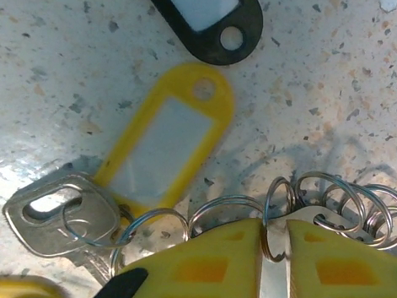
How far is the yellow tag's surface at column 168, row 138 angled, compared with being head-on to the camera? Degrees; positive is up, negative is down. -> -18
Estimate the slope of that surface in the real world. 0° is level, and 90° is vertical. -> 1°
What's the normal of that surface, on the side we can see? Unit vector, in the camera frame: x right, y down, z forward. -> [0.10, 0.33, -0.94]
